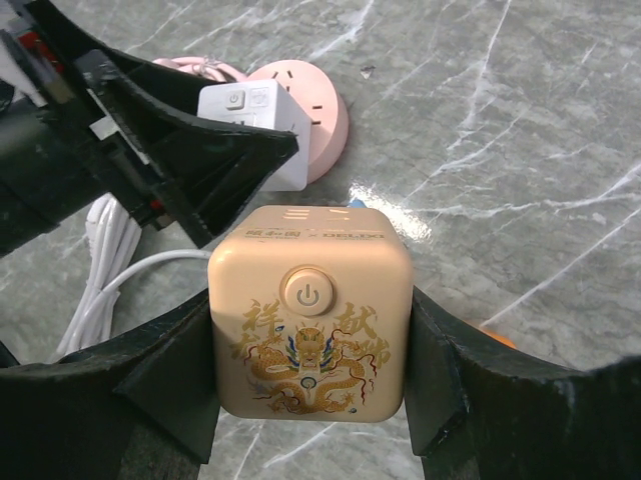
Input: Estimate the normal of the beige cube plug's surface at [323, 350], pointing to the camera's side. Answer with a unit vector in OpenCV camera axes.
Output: x=-0.03, y=0.23, z=-0.97
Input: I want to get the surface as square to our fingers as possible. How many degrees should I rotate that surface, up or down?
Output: Turn it 37° down.
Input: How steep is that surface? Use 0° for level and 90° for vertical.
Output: 28°.
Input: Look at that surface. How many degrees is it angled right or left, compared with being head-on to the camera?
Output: 1° left.
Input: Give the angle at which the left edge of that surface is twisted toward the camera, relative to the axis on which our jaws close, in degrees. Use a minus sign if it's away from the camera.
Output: 0
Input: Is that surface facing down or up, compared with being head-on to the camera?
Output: Down.
